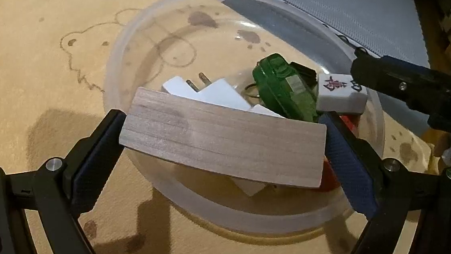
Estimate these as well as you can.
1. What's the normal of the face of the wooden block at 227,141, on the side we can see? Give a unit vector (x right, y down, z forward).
x=0.04, y=-0.33, z=-0.94
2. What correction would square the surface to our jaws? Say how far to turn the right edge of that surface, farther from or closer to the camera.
turn it closer to the camera by 1°
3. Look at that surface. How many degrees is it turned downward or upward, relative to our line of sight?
up by 16°
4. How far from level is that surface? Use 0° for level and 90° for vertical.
16°
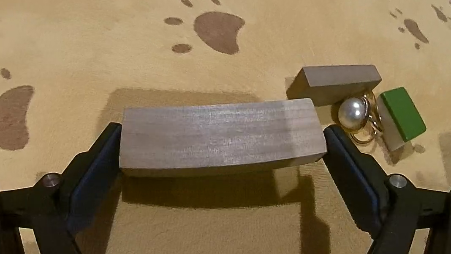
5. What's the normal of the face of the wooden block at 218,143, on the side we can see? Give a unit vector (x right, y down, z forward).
x=0.05, y=-0.44, z=-0.90
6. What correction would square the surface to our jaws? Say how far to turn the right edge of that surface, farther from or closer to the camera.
turn it closer to the camera by 2°
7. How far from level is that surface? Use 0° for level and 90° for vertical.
7°
